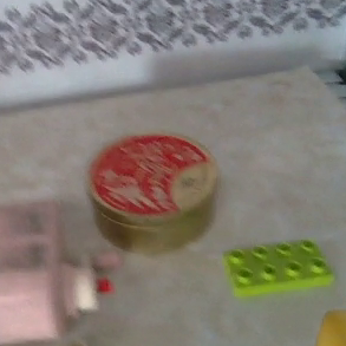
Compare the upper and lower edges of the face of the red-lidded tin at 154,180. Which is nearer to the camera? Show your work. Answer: Normal (right, down, forward): x=-0.02, y=-0.73, z=-0.69
Result: Lower
